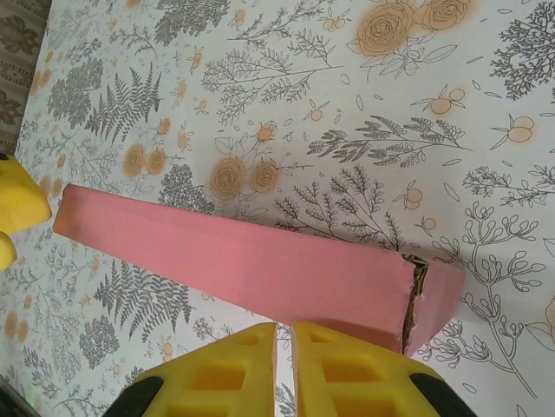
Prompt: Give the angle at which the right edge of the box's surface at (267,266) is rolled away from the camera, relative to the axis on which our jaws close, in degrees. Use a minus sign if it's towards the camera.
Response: -33

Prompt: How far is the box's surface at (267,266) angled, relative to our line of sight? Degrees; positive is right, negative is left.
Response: -35

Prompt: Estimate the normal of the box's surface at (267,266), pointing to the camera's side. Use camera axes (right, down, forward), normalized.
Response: [-0.55, -0.17, -0.82]

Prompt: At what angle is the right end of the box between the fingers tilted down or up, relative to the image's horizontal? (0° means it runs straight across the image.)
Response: 16 deg down

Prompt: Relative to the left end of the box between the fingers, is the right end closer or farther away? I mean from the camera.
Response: Closer

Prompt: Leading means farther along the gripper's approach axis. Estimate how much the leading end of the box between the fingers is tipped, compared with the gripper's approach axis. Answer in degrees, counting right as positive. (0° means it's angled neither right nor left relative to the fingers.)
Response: -55

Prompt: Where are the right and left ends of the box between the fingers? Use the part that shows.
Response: (457,321) and (58,207)

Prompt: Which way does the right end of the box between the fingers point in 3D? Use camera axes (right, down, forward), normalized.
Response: [0.81, 0.13, -0.57]

